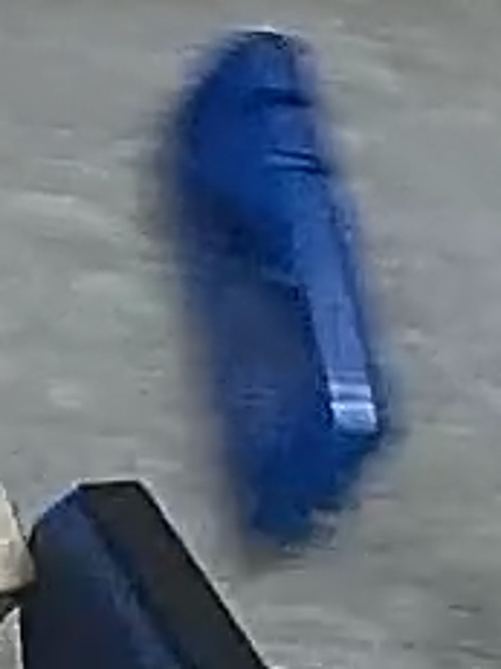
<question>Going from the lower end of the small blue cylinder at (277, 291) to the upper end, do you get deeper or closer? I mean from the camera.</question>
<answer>deeper</answer>
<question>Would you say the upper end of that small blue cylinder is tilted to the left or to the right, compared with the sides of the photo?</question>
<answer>to the left</answer>
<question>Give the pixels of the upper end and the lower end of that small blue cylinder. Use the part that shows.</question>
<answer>(215, 37) and (329, 546)</answer>
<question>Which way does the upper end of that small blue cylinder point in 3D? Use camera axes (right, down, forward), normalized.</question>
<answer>[-0.20, -0.87, 0.44]</answer>
